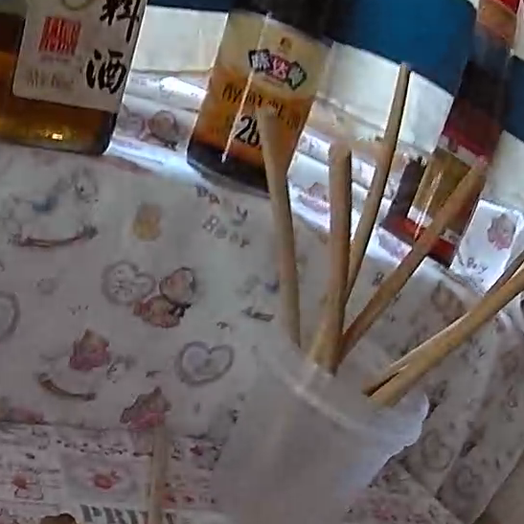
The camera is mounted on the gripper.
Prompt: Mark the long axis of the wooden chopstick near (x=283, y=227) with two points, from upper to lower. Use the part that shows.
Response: (x=265, y=108) and (x=291, y=347)

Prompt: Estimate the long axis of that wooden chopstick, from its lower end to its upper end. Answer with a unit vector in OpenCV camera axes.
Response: (-0.07, -0.80, -0.59)

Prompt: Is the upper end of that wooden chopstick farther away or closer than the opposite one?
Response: closer

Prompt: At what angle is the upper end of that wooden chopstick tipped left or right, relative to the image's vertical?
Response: 6° left

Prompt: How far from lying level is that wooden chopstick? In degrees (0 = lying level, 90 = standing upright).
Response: 55°

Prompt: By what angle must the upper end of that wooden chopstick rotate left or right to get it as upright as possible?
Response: turn it 25° right

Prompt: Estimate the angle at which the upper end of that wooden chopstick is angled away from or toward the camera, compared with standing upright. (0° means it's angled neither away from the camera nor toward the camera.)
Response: 28° toward

